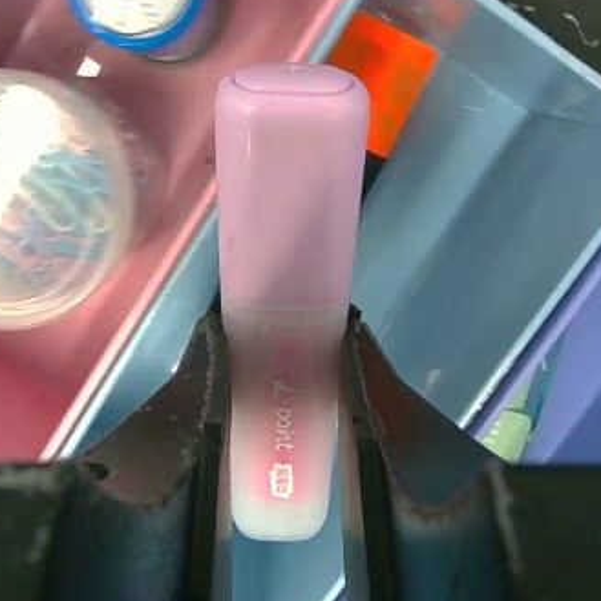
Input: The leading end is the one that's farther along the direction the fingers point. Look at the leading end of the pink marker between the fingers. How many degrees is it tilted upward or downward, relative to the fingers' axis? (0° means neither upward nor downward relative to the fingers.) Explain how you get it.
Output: Ends: upper (295, 65); lower (280, 540)
Axis, lower to upper (right, down, forward): x=0.04, y=-0.82, z=-0.57
Fingers: x=0.00, y=-0.81, z=0.58
Result: upward by 70 deg
